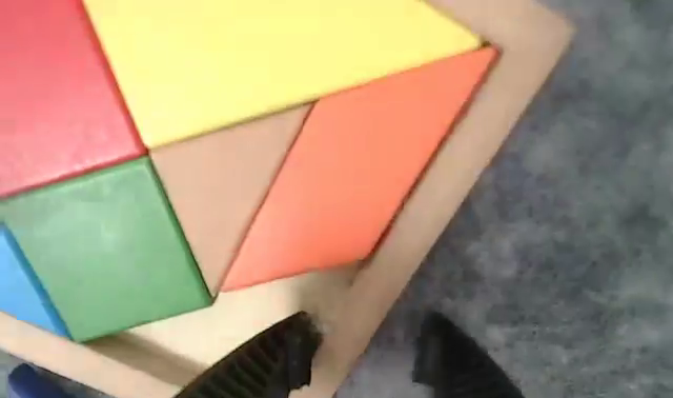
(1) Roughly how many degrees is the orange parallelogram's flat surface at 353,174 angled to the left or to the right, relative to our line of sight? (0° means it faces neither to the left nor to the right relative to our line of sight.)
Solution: 2° to the right
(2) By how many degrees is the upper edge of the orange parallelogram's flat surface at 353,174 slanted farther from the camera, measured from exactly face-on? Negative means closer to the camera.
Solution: -13
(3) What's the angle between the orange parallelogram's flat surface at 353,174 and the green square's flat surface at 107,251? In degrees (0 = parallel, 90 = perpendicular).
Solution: 1°
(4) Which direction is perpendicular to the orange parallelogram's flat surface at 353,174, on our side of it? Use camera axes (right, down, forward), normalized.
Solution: x=0.00, y=0.27, z=-0.96
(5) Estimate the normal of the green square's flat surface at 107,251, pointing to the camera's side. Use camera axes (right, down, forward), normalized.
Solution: x=0.00, y=0.28, z=-0.96
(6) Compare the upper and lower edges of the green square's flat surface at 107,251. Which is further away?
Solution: the lower edge
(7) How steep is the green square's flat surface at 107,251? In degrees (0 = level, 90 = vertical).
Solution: 3°
